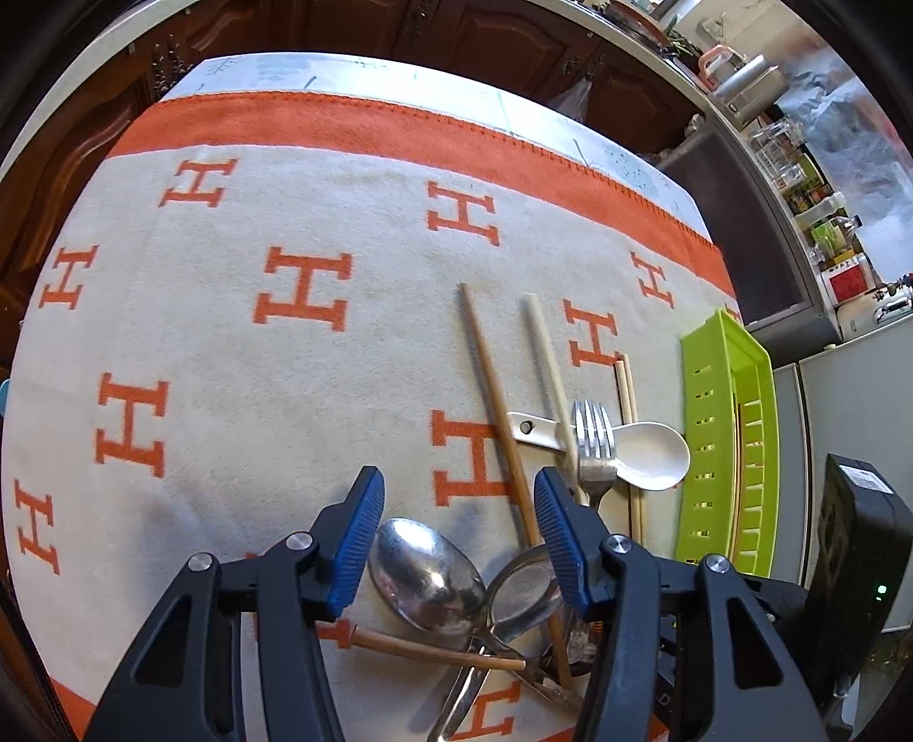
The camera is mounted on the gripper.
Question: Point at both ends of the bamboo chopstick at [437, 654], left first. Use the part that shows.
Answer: [351, 633] and [525, 665]

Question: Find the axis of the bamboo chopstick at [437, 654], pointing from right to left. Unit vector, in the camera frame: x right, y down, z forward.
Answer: [-0.90, -0.41, -0.17]

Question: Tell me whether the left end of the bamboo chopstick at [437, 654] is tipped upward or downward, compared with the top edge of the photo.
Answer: Up.

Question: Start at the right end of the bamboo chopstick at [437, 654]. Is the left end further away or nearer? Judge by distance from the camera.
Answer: Nearer.

